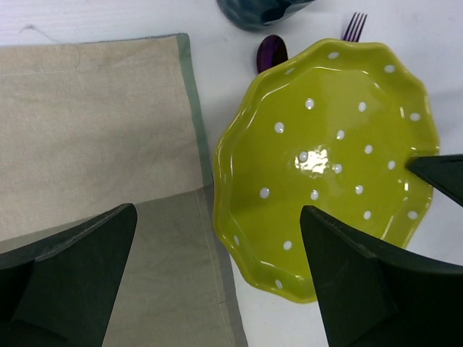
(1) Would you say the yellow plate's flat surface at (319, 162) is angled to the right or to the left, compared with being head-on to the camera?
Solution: to the right
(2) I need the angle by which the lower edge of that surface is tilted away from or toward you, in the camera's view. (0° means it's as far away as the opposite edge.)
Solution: away from me by 13°
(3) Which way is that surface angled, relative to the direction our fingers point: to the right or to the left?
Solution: to the right
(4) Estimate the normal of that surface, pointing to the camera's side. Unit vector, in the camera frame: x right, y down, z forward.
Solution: (0.32, 0.21, -0.92)
